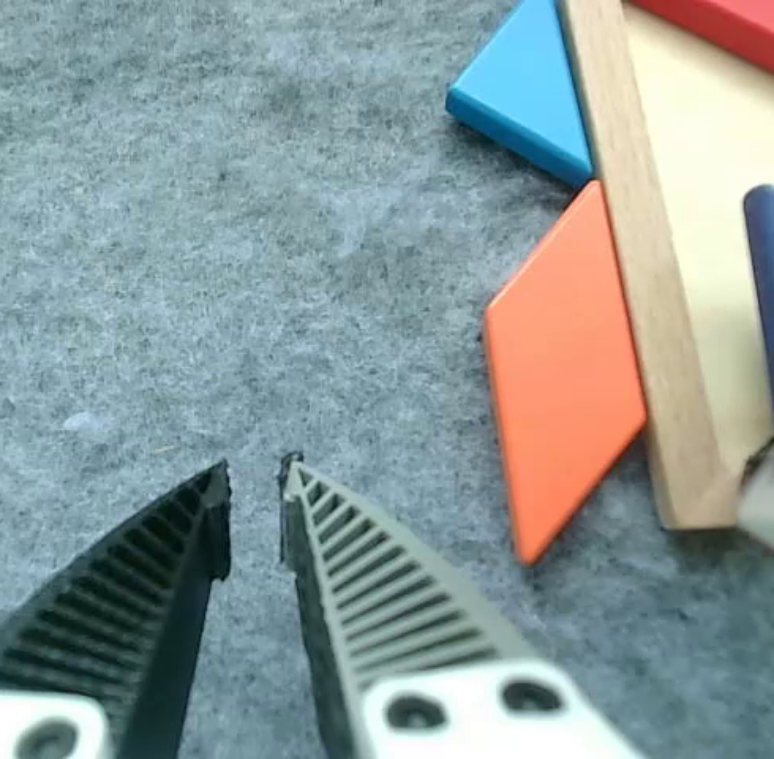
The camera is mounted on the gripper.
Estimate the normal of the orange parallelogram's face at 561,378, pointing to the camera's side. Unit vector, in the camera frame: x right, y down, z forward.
(-0.01, -0.21, -0.98)
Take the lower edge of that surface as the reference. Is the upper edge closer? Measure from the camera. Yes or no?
No
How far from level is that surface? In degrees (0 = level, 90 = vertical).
1 degree
